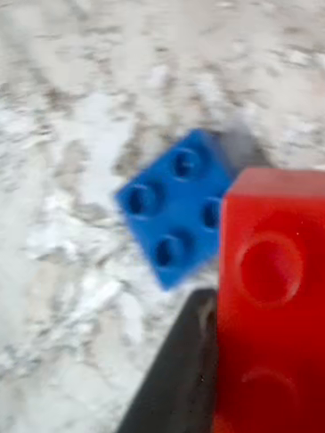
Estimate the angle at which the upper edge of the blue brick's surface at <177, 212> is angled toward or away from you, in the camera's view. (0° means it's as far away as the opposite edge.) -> 1 deg away from me
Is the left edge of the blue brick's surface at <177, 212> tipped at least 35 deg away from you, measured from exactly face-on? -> No
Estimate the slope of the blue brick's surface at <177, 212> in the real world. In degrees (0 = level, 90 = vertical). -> 1 deg
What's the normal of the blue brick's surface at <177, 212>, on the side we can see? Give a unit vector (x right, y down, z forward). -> x=-0.32, y=-0.01, z=-0.95
